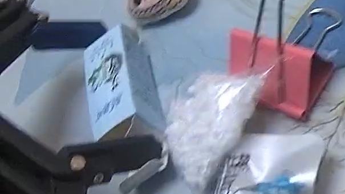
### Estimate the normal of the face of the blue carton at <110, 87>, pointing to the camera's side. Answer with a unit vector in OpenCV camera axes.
[-0.53, -0.49, -0.70]

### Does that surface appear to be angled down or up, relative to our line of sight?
Up

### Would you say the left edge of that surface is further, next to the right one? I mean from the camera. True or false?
True

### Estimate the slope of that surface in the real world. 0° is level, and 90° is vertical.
2°

